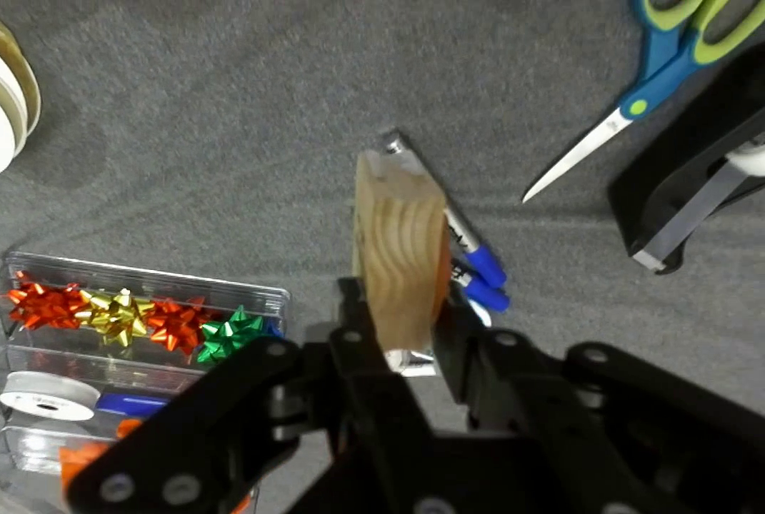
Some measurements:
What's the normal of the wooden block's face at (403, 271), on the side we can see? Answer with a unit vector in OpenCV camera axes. x=0.10, y=0.17, z=-0.98
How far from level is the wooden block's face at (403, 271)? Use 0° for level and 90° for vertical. 28°
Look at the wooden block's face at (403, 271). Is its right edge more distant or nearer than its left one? more distant
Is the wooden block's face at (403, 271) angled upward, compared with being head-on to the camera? no
